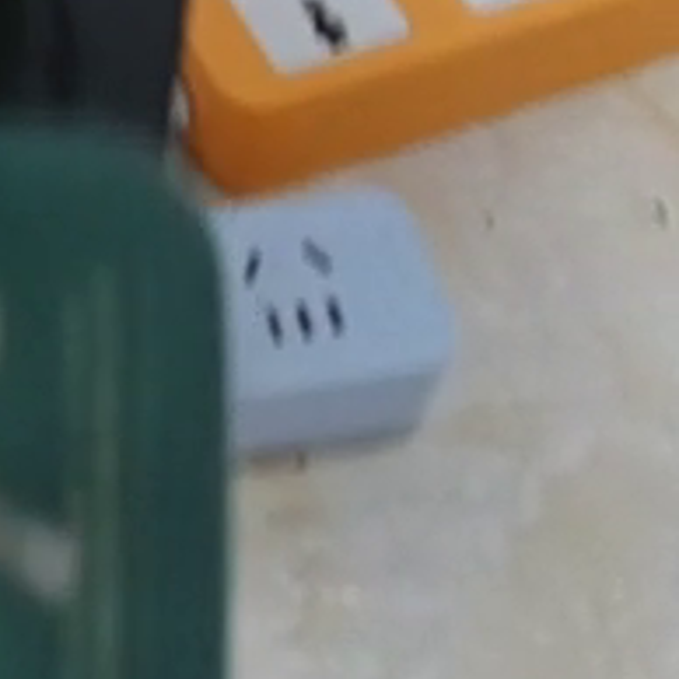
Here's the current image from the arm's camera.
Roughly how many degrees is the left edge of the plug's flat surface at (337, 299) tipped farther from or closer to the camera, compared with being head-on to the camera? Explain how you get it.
Normal (right, down, forward): x=0.16, y=-0.53, z=-0.83
Result: 10° closer to the camera.
